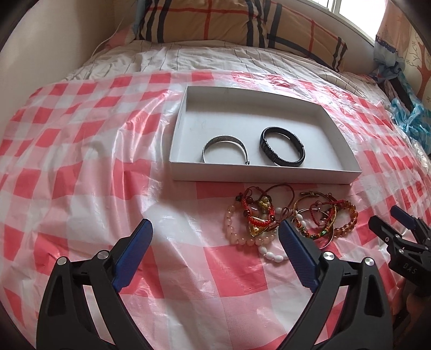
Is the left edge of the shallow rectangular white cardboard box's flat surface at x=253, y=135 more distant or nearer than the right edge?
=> Nearer
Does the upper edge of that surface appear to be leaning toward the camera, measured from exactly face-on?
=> Nope
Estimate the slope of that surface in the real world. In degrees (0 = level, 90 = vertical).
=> 2°
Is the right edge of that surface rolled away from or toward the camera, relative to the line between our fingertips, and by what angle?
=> Away by 4°
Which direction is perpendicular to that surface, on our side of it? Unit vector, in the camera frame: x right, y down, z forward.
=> [0.08, -0.55, -0.83]
